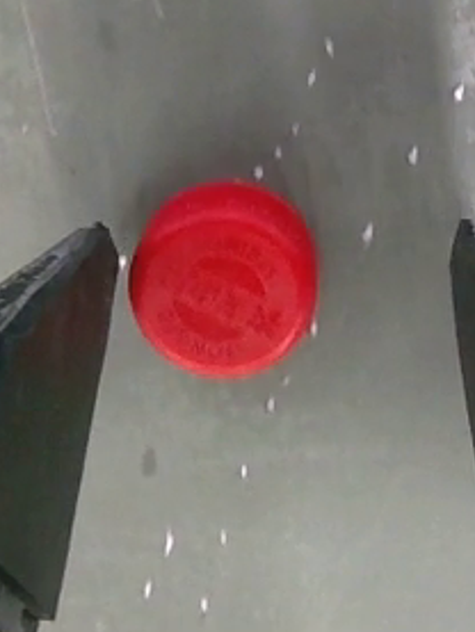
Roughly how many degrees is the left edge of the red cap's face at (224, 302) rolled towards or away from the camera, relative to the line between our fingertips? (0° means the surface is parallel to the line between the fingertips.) 3 degrees towards
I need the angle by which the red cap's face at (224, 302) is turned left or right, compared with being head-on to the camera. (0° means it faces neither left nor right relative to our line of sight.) 1 degree left
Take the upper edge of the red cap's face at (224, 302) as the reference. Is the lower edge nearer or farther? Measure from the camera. farther
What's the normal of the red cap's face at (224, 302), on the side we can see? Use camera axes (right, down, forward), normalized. [0.00, 0.38, -0.92]
